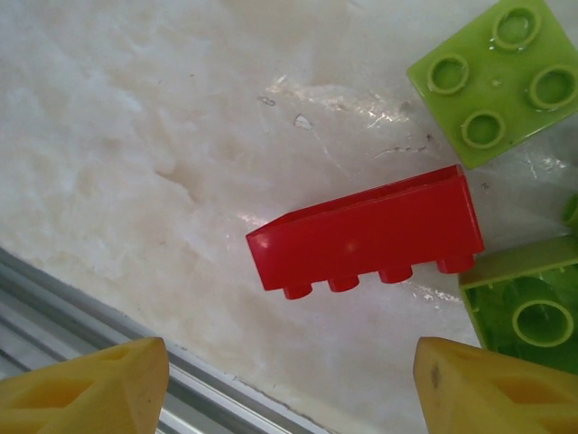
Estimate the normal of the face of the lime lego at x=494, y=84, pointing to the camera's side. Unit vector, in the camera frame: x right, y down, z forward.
[-0.43, 0.19, -0.88]

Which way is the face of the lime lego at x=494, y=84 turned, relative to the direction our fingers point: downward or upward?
up

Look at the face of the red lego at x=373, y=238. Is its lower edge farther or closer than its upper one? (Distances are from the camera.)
farther

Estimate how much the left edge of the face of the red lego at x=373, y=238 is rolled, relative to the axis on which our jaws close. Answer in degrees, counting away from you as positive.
23

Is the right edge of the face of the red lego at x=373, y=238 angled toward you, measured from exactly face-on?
yes

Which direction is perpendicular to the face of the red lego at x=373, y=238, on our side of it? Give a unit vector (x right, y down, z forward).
[-0.39, 0.23, -0.89]

